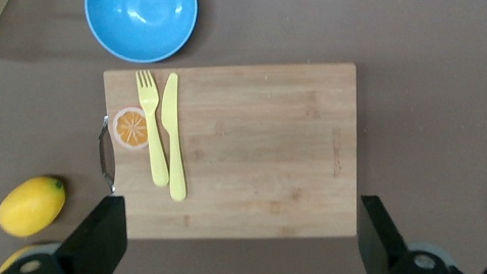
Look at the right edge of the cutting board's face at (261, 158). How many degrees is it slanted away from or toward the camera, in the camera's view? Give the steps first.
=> Normal (right, down, forward): [-0.10, 0.32, -0.94]
Result: 3 degrees toward.
